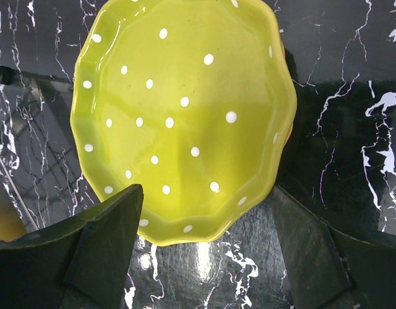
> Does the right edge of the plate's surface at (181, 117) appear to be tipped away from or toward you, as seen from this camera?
toward
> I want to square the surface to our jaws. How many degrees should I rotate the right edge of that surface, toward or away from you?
turn it 29 degrees away from me
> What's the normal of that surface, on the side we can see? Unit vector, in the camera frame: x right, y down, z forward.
[-0.52, 0.08, -0.85]
